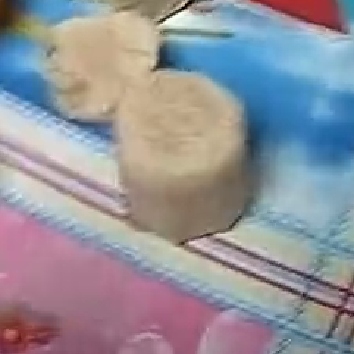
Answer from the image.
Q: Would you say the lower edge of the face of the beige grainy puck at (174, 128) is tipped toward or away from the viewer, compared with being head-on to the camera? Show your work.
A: Normal (right, down, forward): (-0.10, -0.39, -0.91)
Result: Toward the viewer.
